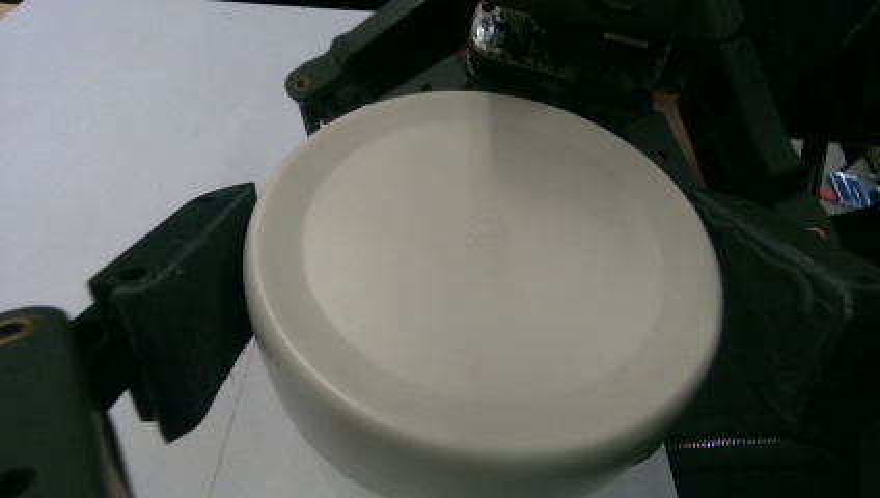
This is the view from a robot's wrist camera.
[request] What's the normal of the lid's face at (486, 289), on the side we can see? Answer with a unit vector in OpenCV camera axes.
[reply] x=0.06, y=-0.56, z=-0.82
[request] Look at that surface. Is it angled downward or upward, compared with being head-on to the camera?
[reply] Upward
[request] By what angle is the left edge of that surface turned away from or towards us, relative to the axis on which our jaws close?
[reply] Towards us by 3°
